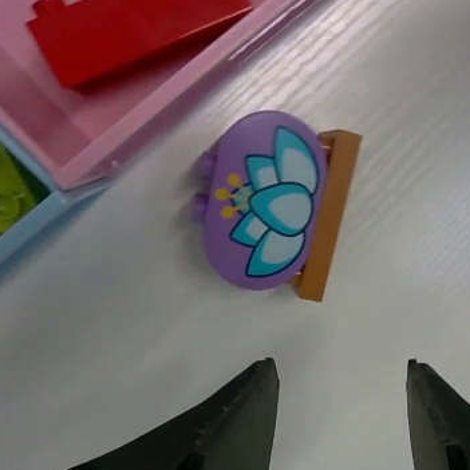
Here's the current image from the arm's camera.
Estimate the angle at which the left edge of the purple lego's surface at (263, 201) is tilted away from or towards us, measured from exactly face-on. 6 degrees towards us
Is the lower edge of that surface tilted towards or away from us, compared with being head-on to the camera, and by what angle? 4 degrees away from us
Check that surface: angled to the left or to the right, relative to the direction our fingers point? to the right
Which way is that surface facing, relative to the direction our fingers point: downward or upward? upward
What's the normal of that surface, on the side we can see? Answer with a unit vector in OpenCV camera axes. x=0.05, y=0.14, z=-0.99
